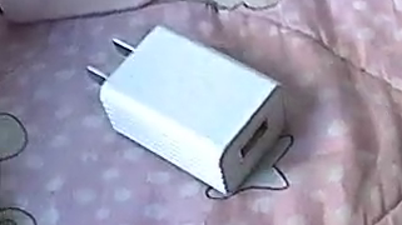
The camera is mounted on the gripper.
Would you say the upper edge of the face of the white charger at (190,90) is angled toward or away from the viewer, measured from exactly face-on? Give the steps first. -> Normal (right, down, forward): x=-0.16, y=-0.58, z=-0.80
Result: away
